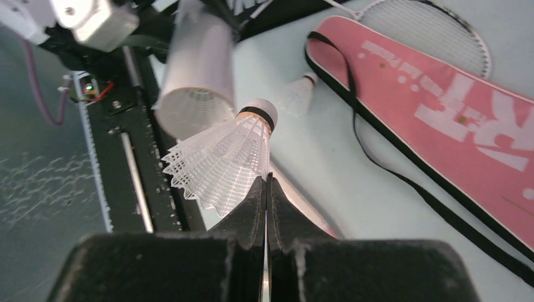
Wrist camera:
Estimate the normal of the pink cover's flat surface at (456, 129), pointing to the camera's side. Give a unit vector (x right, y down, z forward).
[-0.14, -0.17, -0.98]
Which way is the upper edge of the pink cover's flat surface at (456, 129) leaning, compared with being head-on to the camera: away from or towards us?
Away.
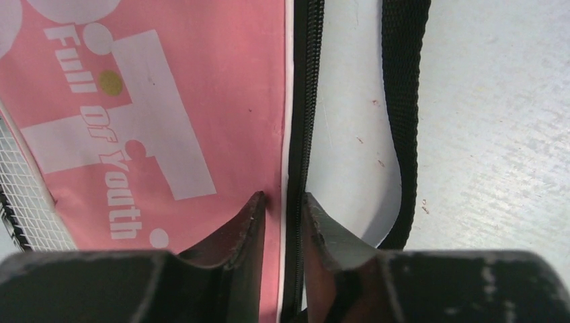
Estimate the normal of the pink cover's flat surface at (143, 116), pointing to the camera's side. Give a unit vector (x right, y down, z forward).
[-0.17, 0.42, -0.89]
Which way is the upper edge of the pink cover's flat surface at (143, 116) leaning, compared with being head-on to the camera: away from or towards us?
Towards.
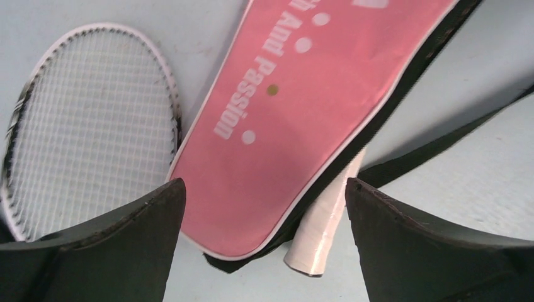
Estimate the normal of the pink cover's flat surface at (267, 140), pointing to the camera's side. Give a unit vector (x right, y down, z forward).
[-0.32, -0.06, -0.95]
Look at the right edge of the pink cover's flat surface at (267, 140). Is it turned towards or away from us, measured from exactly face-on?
Towards.
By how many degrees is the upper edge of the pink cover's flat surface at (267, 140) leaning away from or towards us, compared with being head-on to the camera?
Away by 6 degrees.
